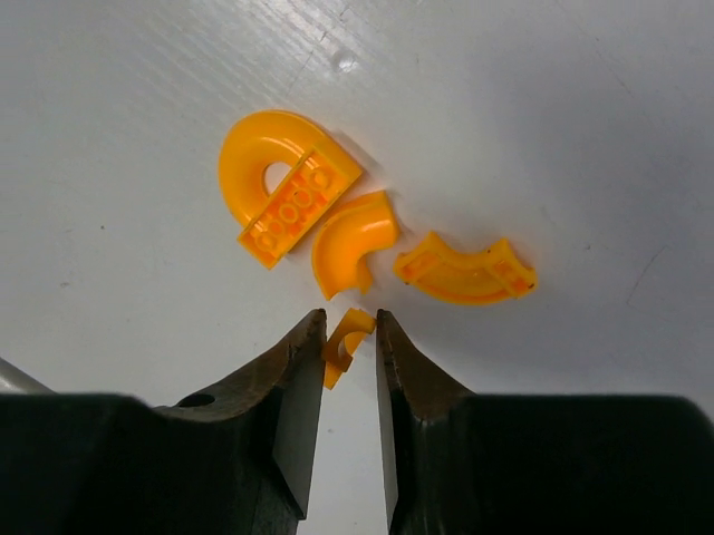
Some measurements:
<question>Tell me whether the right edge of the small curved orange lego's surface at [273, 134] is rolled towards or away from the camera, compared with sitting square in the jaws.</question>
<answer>towards the camera</answer>
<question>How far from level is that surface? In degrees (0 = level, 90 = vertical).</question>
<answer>11°</answer>
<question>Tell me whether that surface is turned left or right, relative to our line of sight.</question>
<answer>left</answer>
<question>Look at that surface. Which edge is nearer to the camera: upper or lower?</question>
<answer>the upper edge</answer>
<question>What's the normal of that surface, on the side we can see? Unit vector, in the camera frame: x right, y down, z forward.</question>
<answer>x=-0.38, y=0.39, z=-0.84</answer>
